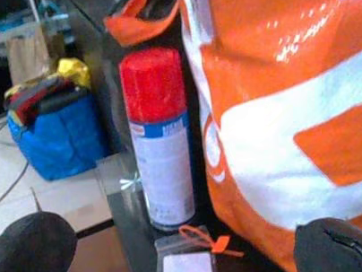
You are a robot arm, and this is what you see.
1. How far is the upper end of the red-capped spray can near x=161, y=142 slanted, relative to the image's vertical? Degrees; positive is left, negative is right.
8
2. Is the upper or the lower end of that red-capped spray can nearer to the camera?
the upper end
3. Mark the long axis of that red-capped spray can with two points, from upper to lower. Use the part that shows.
x=148, y=48 and x=173, y=229
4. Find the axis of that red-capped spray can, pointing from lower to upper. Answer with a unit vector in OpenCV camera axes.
x=-0.09, y=-0.86, z=-0.50
